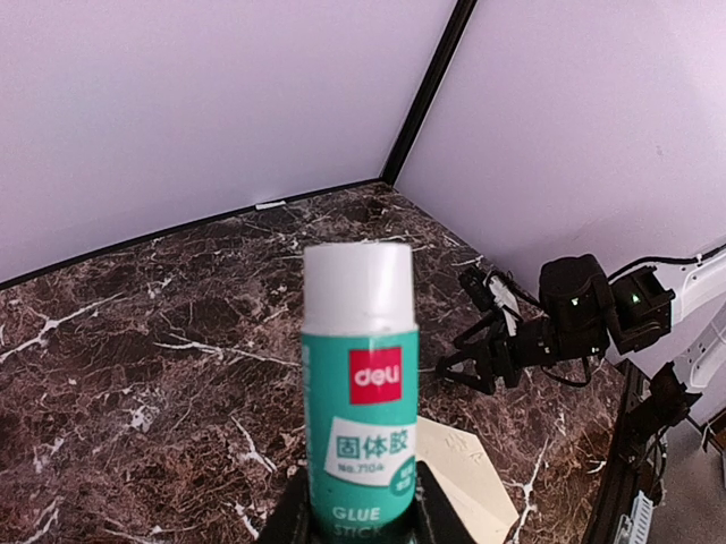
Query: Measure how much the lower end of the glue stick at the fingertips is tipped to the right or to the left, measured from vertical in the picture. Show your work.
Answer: Ends: lower <364, 541>; upper <356, 243>
Result: 1° right
